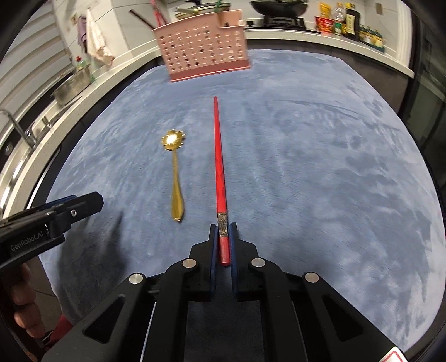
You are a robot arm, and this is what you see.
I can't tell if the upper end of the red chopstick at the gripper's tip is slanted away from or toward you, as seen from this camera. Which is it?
Away.
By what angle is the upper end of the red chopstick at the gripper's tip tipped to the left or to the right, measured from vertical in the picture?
3° left.
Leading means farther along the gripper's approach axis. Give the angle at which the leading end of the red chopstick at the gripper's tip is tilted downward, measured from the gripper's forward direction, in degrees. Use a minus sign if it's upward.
-40
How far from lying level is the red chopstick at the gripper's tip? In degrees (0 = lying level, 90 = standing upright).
1°.
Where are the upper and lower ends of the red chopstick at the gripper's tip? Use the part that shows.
<215, 96> and <225, 266>
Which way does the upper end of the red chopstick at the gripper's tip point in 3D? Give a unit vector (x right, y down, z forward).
(-0.06, -0.80, 0.60)
